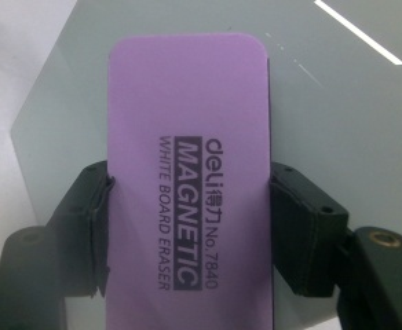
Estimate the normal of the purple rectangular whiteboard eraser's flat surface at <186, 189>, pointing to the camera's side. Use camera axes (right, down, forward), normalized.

[0.02, -0.05, -1.00]

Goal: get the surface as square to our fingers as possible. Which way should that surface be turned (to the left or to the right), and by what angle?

Turn it to the right by 8 degrees

